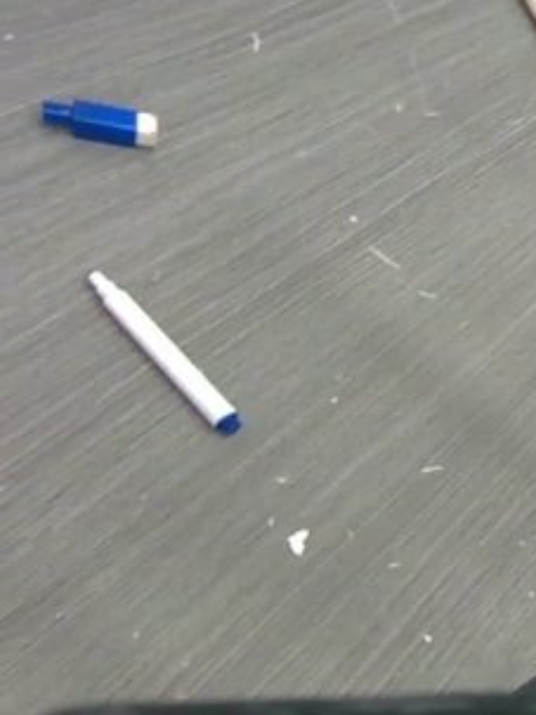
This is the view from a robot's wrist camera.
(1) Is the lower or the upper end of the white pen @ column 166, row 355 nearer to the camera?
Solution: Lower
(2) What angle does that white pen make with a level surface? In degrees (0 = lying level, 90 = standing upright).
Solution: 2°
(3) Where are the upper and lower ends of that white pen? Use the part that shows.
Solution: column 90, row 274 and column 236, row 431
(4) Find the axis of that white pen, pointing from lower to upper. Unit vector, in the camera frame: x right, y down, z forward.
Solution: [-0.59, -0.71, 0.38]
